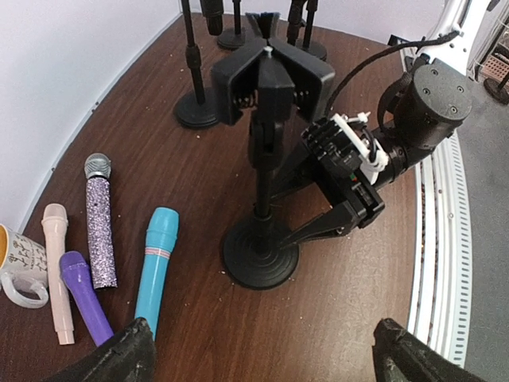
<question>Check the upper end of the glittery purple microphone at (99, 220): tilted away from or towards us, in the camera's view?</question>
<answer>away from us</answer>
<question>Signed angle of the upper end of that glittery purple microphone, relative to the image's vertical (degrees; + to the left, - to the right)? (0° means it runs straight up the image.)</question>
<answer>2</answer>
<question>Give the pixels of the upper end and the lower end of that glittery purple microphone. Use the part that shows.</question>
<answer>(99, 153) and (105, 287)</answer>
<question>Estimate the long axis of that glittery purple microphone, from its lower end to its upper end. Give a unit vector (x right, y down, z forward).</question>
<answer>x=-0.27, y=-0.87, z=0.42</answer>
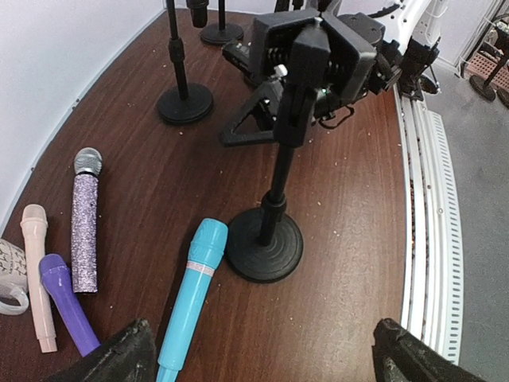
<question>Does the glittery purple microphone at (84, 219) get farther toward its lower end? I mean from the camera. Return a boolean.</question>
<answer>false</answer>
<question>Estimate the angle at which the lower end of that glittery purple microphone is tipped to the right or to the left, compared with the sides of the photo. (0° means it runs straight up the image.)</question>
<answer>to the left by 2°</answer>
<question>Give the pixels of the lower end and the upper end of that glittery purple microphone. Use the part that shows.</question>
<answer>(85, 292) and (90, 147)</answer>
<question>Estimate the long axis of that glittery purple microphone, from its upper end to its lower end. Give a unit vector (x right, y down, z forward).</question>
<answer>x=0.18, y=0.91, z=-0.38</answer>
